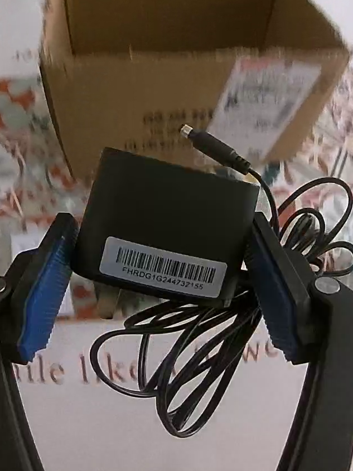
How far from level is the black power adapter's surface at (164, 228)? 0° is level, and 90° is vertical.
20°

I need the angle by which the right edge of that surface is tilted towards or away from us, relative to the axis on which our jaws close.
Away by 3°

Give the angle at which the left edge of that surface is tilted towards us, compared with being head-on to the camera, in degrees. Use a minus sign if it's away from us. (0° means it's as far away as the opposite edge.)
5

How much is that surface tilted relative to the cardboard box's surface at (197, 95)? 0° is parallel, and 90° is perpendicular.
69°

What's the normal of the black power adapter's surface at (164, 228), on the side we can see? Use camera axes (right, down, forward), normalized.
x=0.12, y=0.03, z=-0.99

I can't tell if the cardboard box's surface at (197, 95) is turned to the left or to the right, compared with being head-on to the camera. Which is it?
Right

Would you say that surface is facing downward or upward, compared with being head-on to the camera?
Down

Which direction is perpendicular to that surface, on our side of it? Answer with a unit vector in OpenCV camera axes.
x=0.15, y=0.93, z=-0.33

